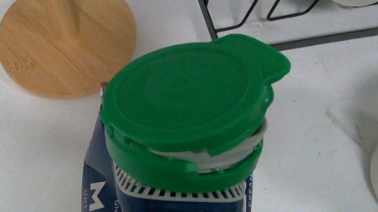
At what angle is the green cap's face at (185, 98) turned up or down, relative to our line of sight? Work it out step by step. Normal (right, down, forward): x=-0.10, y=-0.64, z=-0.76
Result: 42° up
